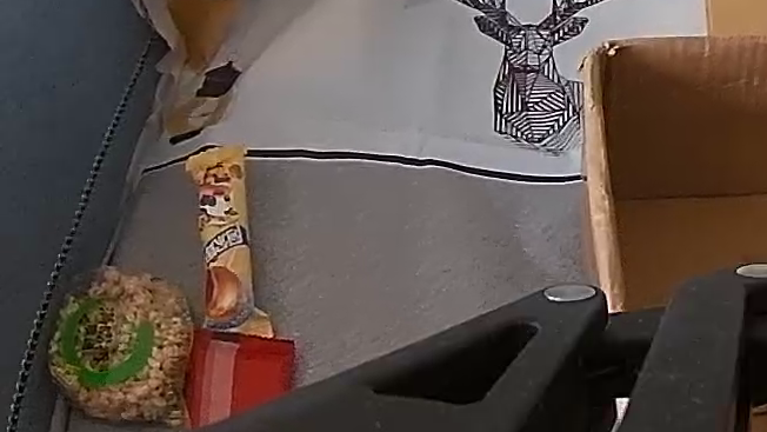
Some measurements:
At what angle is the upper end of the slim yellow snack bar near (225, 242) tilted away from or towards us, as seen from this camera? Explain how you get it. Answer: Ends: upper (221, 146); lower (234, 338)
Axis, lower to upper (right, down, forward): (-0.14, -0.82, 0.55)
Result: away from us by 33 degrees
